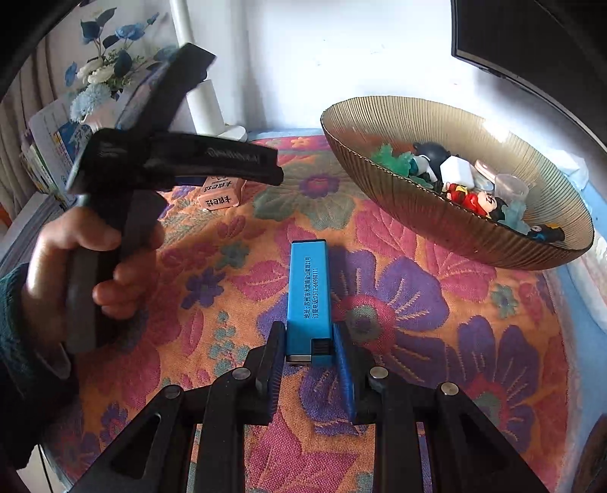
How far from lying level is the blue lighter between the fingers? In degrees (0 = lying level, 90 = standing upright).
0 deg
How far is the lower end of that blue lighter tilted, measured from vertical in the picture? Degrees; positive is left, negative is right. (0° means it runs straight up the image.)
2
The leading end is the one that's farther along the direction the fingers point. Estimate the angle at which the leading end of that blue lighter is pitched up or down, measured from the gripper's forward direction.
38 deg up
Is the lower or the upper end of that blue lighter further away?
upper
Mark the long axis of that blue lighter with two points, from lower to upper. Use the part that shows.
307,365 and 311,239
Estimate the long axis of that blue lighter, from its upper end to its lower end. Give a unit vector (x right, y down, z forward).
[-0.04, 0.73, -0.68]
